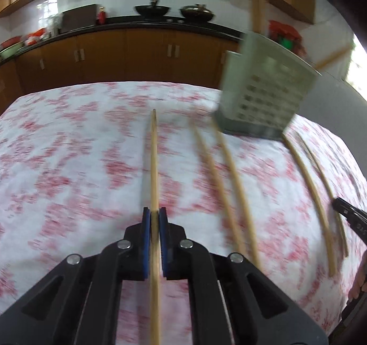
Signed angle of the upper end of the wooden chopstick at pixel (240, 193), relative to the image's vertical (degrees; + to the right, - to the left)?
-17
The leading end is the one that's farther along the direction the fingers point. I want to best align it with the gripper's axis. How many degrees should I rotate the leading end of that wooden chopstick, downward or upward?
turn it downward by 37°
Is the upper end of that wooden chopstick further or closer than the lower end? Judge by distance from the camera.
further
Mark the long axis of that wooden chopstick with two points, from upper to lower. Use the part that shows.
(210, 118) and (258, 270)
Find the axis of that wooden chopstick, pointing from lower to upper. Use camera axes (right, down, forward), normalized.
x=-0.13, y=-0.79, z=0.60
